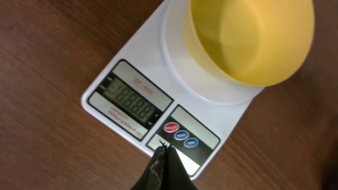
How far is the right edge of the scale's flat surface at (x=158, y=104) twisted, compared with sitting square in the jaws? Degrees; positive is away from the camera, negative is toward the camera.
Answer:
12
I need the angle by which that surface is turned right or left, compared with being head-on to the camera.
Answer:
9 degrees right
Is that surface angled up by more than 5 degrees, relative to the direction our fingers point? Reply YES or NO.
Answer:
YES
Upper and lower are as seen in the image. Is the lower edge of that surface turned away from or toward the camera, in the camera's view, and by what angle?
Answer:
7 degrees away from the camera
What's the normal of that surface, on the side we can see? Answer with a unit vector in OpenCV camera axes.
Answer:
[0.21, 0.07, -0.98]
